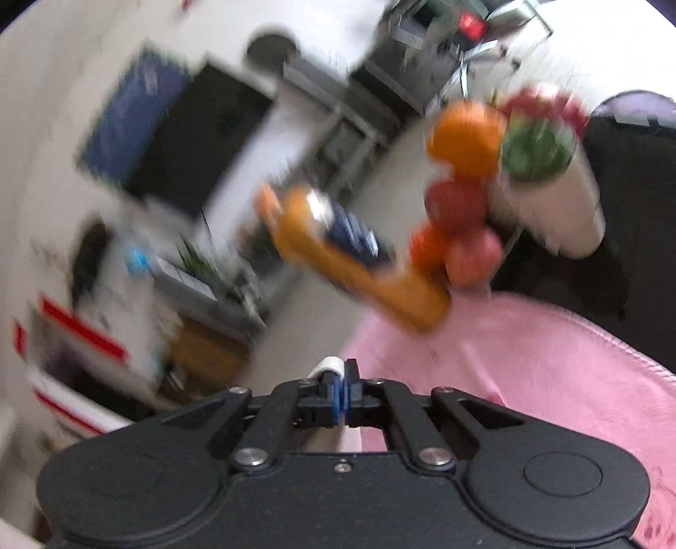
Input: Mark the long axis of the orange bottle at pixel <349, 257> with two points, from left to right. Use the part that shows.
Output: <257, 194> and <440, 322>
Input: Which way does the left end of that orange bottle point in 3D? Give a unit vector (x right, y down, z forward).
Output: [-0.79, -0.53, -0.30]
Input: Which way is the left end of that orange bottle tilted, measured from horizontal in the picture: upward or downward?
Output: upward
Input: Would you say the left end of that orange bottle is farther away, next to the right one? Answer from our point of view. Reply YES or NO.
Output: NO
